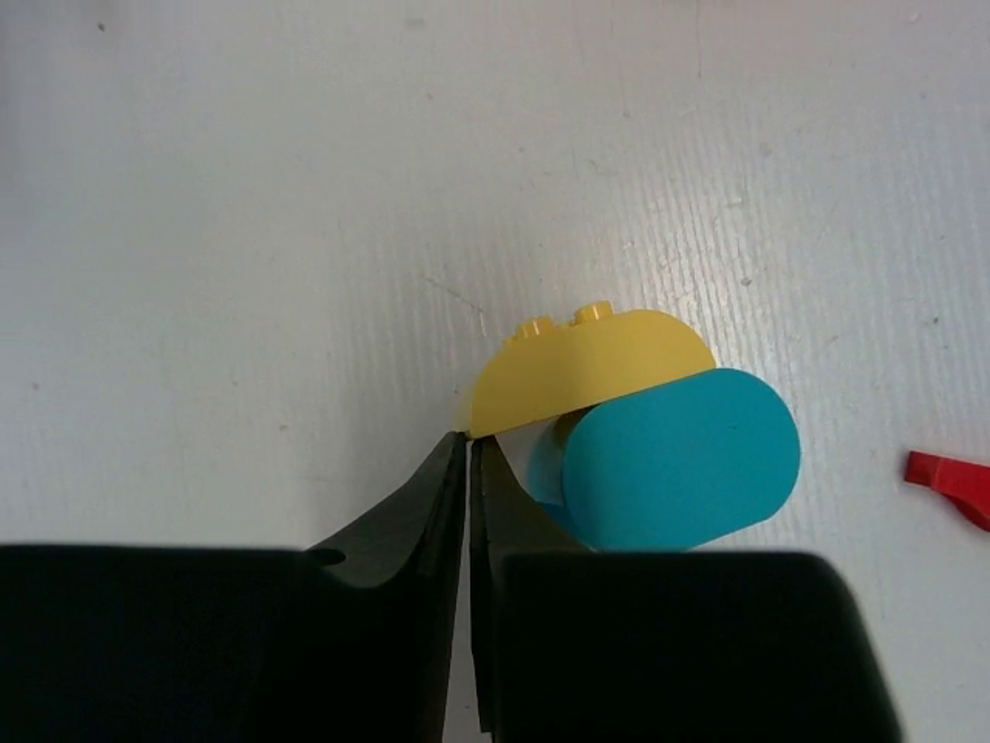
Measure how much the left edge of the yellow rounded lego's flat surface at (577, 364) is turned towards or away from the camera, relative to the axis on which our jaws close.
8 degrees towards the camera
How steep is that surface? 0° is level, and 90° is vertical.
20 degrees
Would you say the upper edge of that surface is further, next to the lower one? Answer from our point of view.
Yes
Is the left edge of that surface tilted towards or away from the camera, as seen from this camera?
Towards the camera
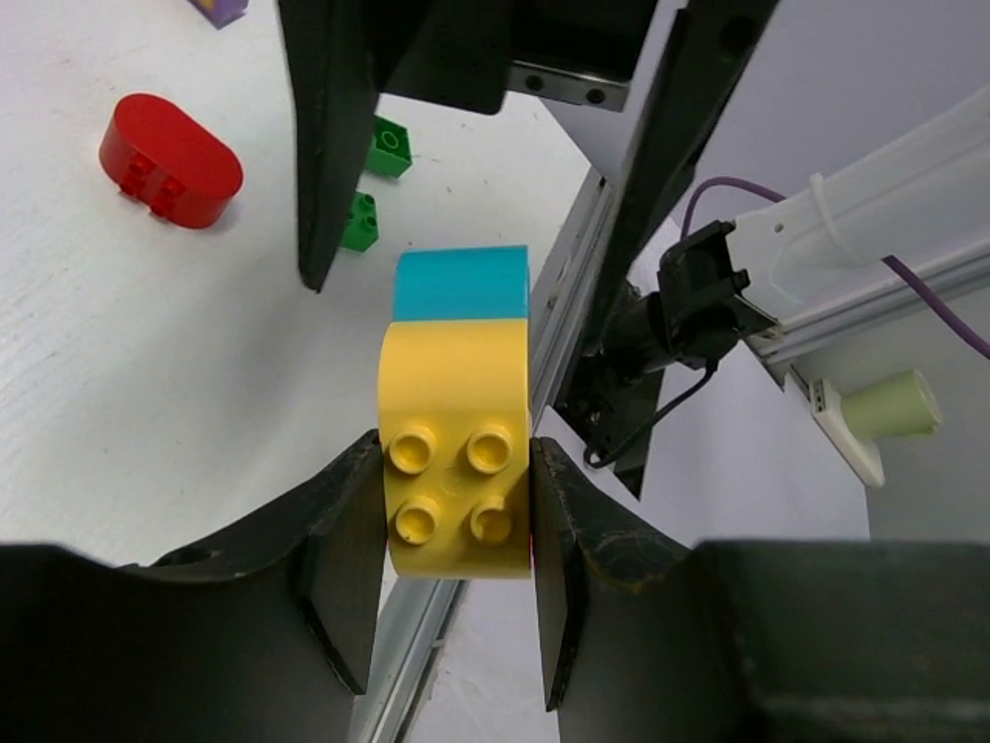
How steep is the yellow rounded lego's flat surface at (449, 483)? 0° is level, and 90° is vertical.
56 degrees
